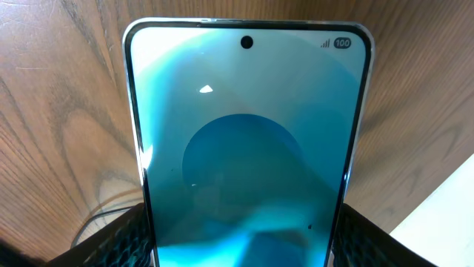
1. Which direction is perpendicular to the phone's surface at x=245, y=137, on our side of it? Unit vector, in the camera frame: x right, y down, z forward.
(-0.04, 0.36, -0.93)
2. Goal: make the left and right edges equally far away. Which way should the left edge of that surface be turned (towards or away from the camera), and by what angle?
Turn it 1 deg towards the camera.
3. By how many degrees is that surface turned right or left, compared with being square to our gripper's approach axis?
2 deg left.
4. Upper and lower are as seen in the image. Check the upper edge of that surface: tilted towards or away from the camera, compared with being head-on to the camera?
Towards.
